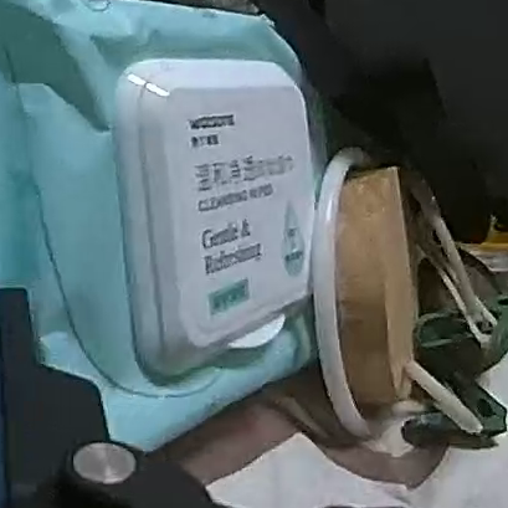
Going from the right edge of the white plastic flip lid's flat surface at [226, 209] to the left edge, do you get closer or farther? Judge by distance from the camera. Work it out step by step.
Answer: Normal (right, down, forward): (0.84, -0.05, -0.54)
Result: Closer.
